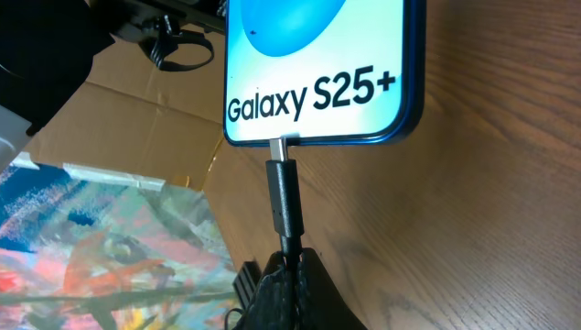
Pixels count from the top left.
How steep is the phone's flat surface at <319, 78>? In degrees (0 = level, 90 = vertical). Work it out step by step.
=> Normal (right, down, forward): (-0.71, -0.02, -0.70)
Up: (-0.78, -0.21, -0.59)
Result: 13 degrees.
